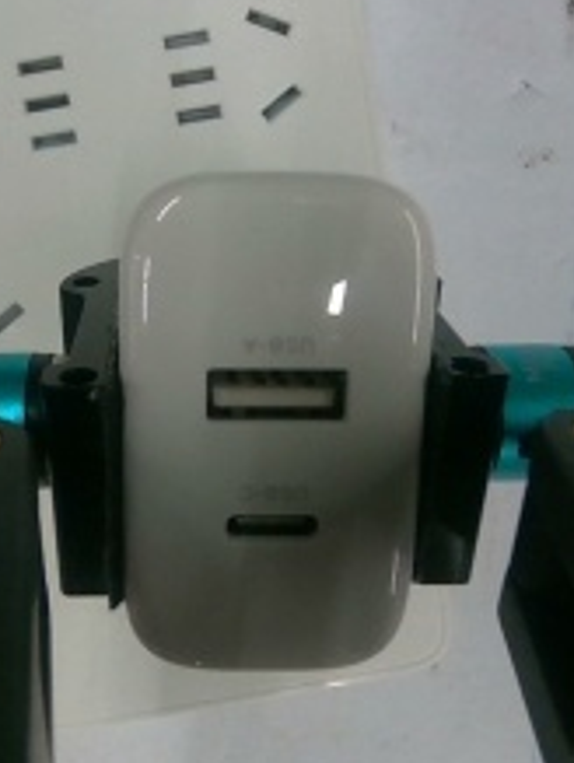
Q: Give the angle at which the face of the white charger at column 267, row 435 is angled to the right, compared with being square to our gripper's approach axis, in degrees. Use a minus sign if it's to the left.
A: -3
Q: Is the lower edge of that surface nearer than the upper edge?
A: No.
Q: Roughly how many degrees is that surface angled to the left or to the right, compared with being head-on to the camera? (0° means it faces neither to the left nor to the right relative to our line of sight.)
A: 4° right.
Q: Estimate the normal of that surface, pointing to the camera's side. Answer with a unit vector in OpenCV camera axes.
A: x=0.09, y=0.18, z=-0.98
